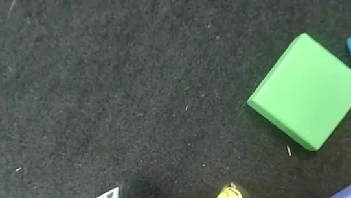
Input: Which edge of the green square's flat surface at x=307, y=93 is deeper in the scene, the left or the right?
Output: Right.
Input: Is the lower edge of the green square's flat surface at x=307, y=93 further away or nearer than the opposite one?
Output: Nearer.
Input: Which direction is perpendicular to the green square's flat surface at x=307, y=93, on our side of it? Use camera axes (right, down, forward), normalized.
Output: [0.09, -0.15, -0.98]
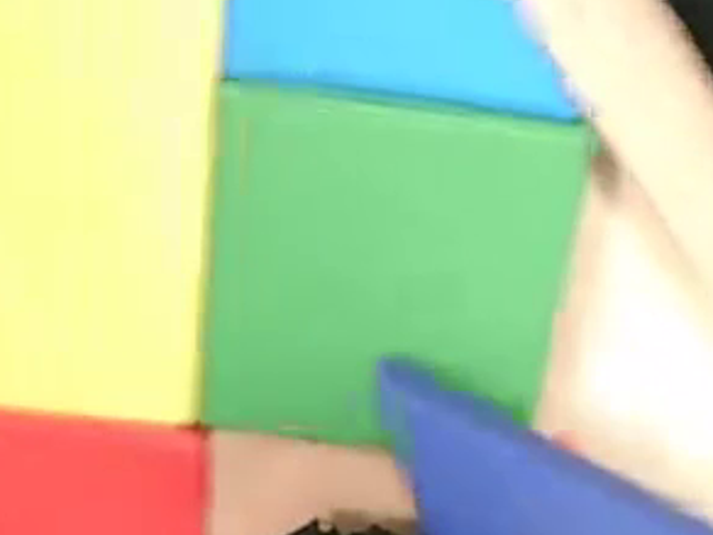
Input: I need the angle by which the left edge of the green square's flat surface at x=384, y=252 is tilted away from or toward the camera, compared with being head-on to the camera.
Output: Away by 3 degrees.
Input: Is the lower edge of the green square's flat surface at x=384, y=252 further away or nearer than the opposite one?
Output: Further away.
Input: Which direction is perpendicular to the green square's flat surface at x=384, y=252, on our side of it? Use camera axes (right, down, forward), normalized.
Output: [-0.07, 0.29, -0.96]
